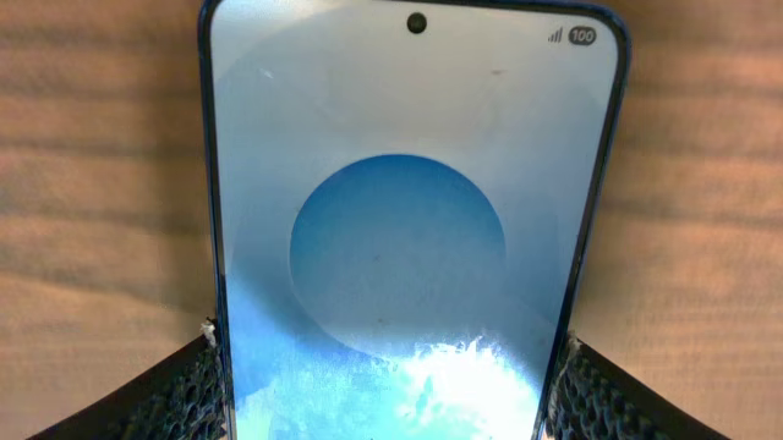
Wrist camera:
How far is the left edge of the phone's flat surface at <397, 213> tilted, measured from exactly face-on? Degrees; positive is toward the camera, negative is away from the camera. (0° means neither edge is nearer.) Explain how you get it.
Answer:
Normal (right, down, forward): (0.00, 0.30, -0.95)
Result: 1
